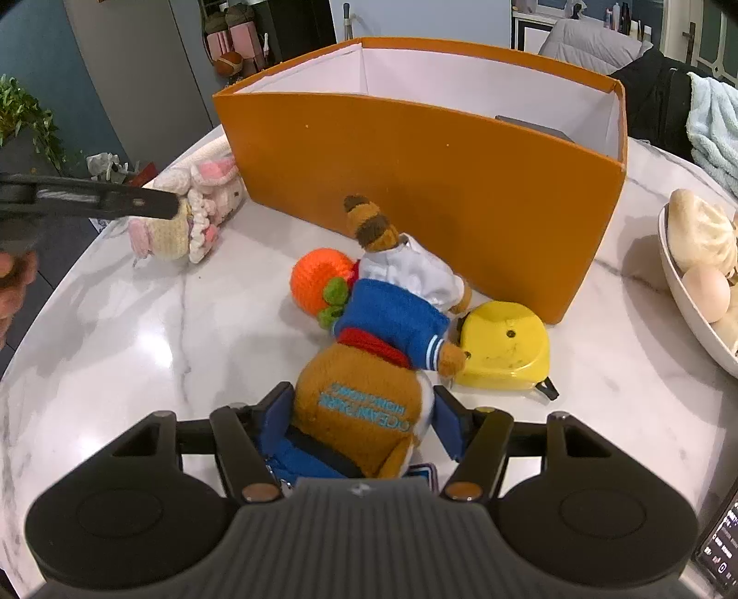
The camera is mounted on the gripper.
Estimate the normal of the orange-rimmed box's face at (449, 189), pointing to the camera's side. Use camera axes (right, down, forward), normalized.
(-0.58, 0.67, -0.46)

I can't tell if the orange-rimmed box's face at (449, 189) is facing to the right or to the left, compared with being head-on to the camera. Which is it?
left

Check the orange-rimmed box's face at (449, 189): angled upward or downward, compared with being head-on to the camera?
down

